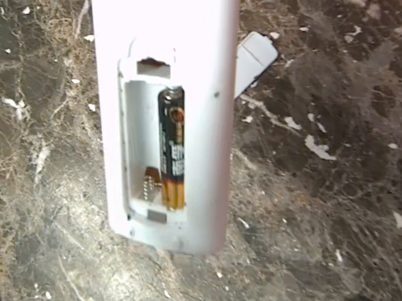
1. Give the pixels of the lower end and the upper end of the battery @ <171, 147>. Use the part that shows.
<173, 209> and <170, 87>
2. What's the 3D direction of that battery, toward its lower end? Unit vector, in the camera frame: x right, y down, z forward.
x=0.00, y=0.90, z=0.43
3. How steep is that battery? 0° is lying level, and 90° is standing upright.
33 deg.
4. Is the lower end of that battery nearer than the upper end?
No.
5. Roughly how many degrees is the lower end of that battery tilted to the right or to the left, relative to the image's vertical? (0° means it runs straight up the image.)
1 deg right.
